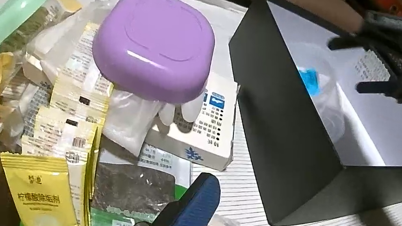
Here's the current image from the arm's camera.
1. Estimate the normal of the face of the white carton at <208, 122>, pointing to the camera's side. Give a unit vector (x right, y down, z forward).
(0.34, -0.63, -0.69)
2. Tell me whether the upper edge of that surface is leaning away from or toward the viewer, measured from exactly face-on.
away
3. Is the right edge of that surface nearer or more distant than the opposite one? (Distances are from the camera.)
more distant
